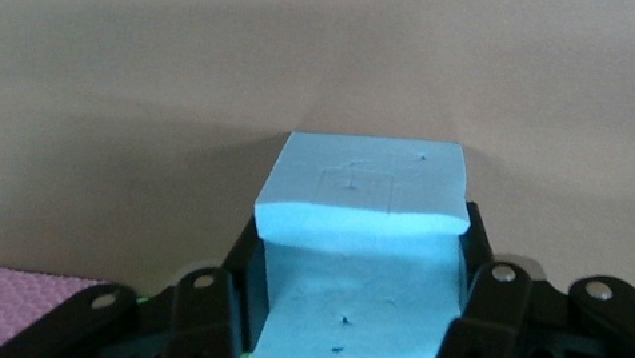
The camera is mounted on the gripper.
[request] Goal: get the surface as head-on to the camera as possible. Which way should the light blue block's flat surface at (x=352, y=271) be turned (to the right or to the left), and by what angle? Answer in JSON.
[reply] {"turn": "right", "degrees": 5}
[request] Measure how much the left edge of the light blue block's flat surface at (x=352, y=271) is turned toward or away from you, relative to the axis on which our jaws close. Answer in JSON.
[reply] {"direction": "none", "degrees": 0}
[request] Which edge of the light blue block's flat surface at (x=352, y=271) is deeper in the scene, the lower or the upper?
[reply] lower
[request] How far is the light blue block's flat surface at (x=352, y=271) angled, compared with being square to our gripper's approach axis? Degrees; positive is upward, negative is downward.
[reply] 0
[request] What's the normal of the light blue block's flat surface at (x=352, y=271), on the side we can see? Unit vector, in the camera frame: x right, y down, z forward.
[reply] x=-0.15, y=0.37, z=-0.92
